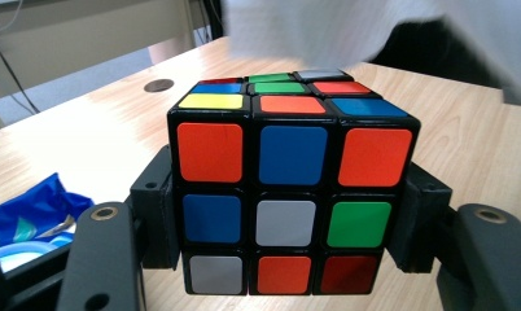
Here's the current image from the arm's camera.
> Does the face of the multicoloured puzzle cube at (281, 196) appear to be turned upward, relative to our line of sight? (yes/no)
No.
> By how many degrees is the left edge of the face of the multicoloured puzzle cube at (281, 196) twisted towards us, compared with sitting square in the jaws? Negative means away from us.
-2
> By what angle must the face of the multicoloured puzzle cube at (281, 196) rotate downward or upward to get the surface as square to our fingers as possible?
Turn it up by 3°.
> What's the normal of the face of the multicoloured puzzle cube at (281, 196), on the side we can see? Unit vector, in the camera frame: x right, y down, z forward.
[0.02, 0.35, -0.94]
